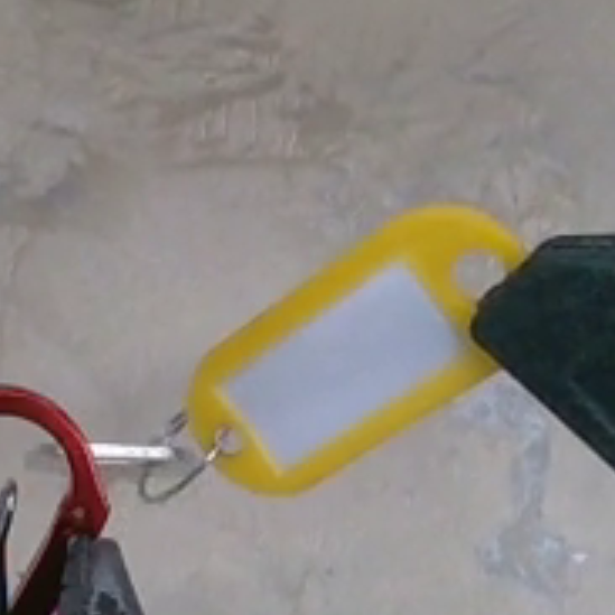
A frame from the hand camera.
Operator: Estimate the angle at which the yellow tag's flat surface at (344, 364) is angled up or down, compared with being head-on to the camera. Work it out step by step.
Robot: Normal (right, down, forward): (-0.23, 0.16, -0.96)
Result: 12 degrees down.
